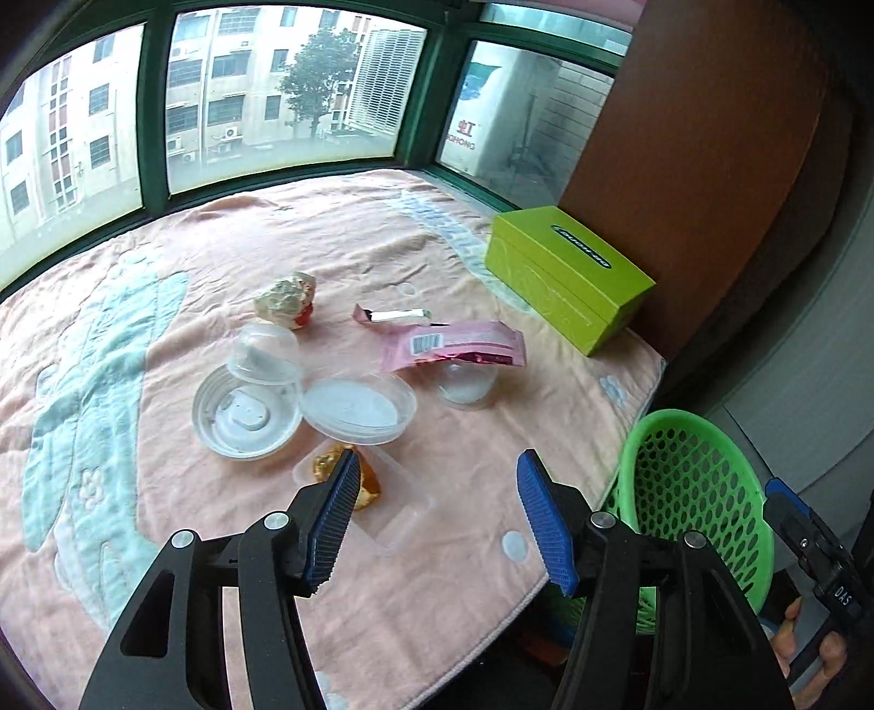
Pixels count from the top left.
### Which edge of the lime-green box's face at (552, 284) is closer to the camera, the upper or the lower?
Upper

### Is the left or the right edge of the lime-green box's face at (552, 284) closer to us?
Right

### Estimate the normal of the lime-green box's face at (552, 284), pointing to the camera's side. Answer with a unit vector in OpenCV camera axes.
x=-0.80, y=0.38, z=-0.47

